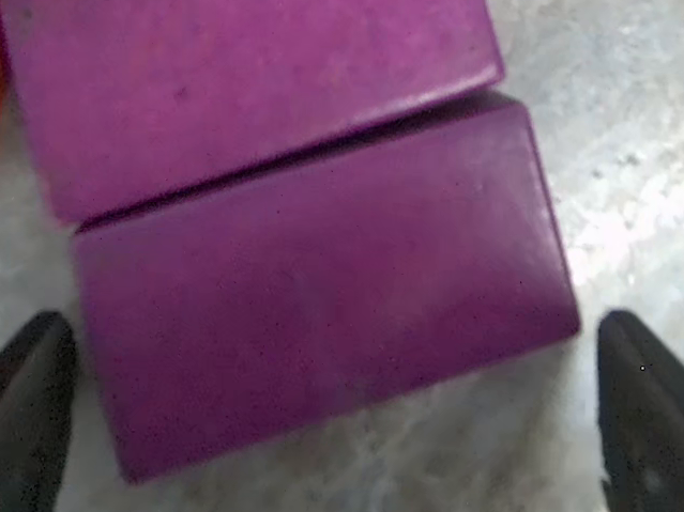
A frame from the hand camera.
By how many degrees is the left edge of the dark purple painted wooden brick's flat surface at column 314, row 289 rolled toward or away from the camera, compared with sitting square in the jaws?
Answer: Toward the camera by 5°.
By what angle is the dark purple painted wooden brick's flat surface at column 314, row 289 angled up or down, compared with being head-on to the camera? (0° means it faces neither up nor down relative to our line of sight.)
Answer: Down by 21°.
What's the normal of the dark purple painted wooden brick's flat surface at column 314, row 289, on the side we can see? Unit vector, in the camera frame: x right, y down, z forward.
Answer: x=0.09, y=0.32, z=-0.94
